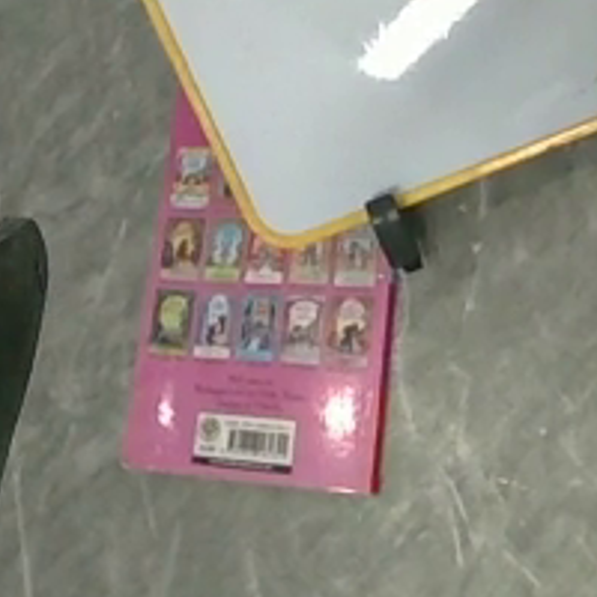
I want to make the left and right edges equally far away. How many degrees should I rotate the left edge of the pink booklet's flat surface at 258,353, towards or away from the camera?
turn it towards the camera by 30 degrees
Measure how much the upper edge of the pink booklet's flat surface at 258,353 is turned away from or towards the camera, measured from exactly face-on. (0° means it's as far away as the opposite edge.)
away by 7 degrees
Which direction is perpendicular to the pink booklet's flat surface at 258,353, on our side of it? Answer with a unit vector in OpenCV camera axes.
x=-0.46, y=-0.14, z=-0.87
